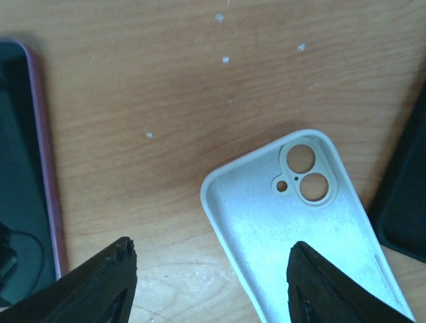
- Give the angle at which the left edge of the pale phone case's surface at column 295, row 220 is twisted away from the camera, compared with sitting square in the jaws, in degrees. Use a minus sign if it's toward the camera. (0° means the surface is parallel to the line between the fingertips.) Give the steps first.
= Normal (right, down, forward): [-0.01, 0.07, -1.00]
Line between the fingertips: [1.00, -0.01, -0.01]
Result: 0
